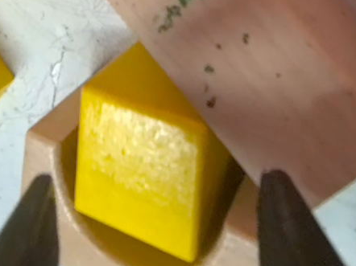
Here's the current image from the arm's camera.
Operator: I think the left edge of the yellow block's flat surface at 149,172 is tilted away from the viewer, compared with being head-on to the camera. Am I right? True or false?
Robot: true
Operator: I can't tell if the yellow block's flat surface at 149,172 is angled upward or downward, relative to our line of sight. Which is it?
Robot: down
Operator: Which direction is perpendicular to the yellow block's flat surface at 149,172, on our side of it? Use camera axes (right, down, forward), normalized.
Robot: [-0.38, 0.43, -0.82]
